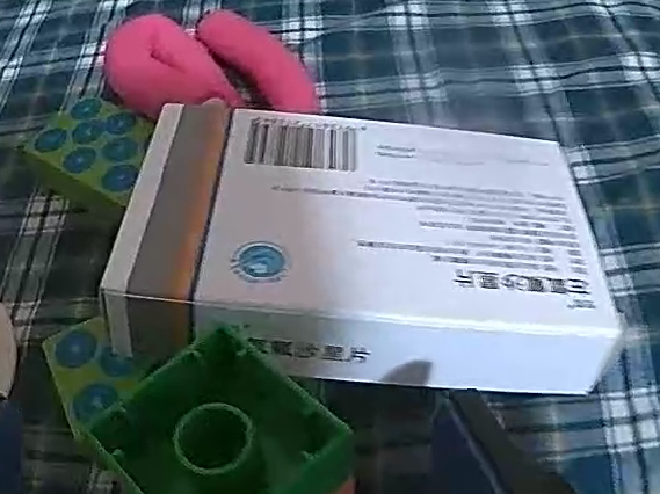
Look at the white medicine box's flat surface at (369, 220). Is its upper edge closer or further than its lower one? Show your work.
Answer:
Normal (right, down, forward): (0.10, -0.71, -0.70)
Result: Further
